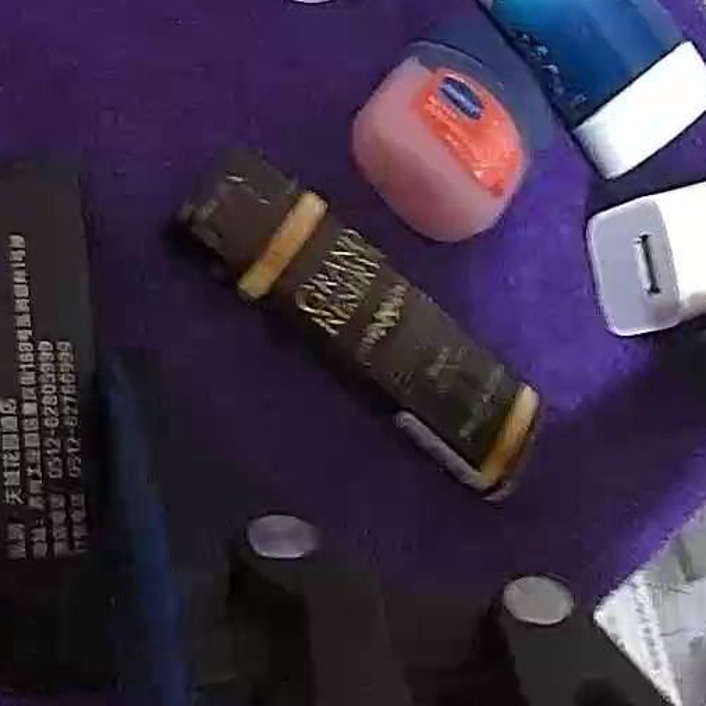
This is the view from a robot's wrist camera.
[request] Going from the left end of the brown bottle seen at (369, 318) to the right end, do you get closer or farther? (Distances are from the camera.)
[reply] farther
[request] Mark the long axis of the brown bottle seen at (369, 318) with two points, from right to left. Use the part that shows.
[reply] (525, 468) and (208, 171)
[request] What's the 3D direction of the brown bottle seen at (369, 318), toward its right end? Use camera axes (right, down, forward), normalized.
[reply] x=0.71, y=0.65, z=0.26
